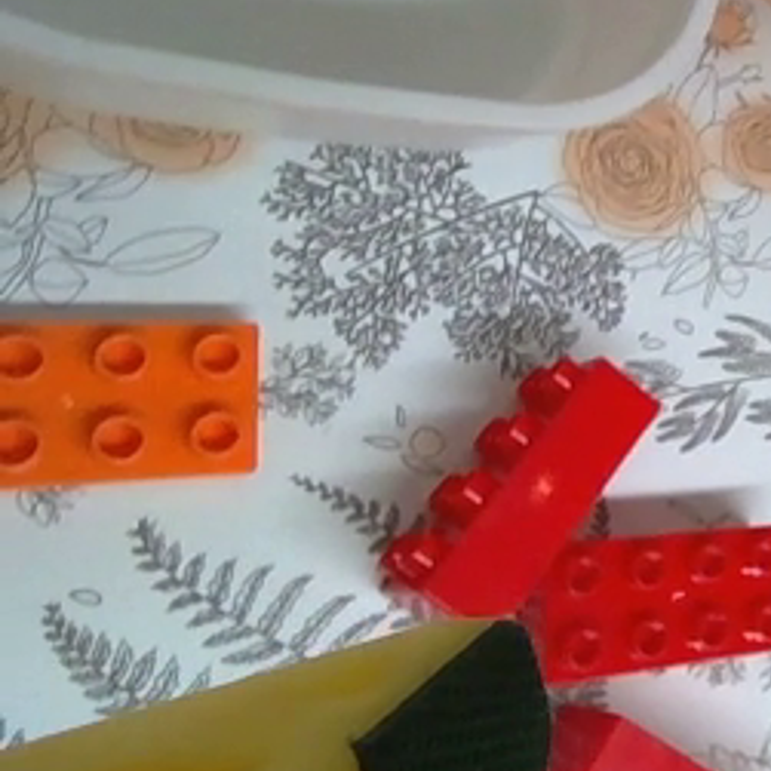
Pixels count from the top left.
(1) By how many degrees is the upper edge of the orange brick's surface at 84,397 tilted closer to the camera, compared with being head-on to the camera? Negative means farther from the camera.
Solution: -6
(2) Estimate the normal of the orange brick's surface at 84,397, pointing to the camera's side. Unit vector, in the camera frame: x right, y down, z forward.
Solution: x=0.26, y=-0.11, z=-0.96
